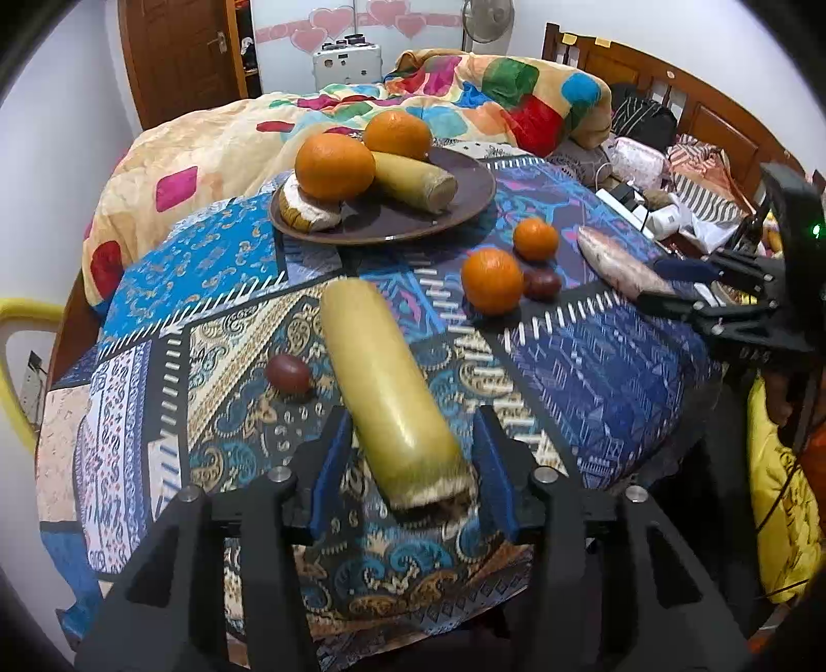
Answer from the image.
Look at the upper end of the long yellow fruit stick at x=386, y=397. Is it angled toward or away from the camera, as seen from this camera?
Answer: away
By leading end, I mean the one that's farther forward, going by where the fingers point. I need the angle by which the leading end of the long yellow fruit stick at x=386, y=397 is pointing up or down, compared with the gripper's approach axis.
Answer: up by 38 degrees
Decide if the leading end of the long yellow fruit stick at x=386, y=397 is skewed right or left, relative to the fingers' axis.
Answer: left
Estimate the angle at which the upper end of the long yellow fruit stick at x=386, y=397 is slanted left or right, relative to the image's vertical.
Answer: left by 23 degrees
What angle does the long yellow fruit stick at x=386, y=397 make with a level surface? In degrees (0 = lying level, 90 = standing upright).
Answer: 1 degree
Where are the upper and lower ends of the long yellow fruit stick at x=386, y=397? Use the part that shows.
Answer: x=339, y=278 and x=437, y=512
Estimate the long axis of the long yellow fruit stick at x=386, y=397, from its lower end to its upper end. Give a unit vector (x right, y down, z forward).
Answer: [-0.39, -0.74, 0.55]
